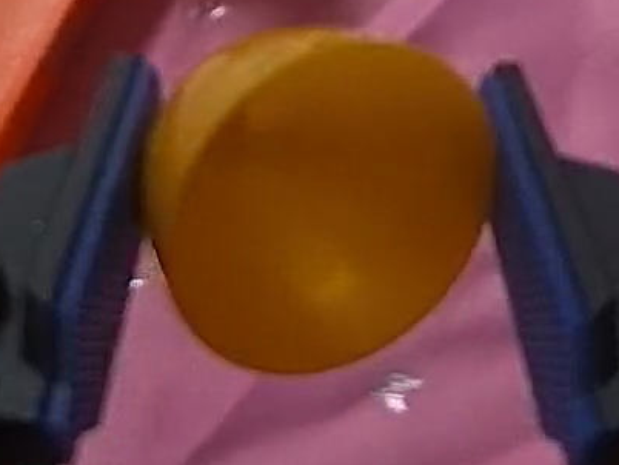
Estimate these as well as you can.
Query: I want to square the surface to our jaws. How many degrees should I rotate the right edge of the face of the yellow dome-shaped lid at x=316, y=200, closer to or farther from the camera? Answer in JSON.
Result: {"turn": "closer", "degrees": 18}
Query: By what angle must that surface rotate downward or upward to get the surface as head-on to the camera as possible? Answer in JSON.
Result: {"turn": "up", "degrees": 16}
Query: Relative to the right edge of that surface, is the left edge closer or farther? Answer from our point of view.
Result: Closer.
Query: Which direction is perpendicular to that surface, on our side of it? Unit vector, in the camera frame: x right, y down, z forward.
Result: [0.31, 0.28, -0.91]
